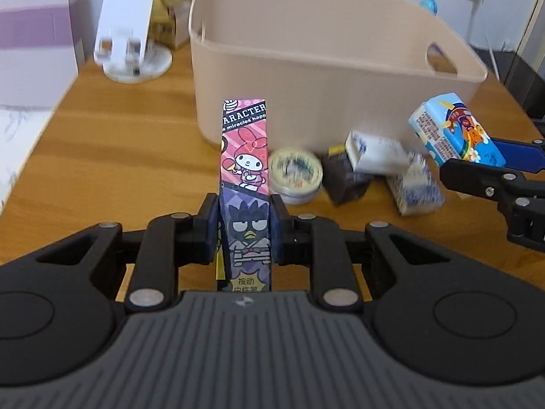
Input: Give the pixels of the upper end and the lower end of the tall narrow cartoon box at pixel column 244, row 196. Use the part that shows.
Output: column 243, row 99 and column 246, row 292
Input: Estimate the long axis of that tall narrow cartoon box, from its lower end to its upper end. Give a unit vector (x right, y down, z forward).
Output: [-0.05, -0.93, 0.37]
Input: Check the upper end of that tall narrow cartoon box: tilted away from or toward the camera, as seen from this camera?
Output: Away.
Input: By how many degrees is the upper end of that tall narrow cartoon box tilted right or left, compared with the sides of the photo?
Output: Left by 1°.
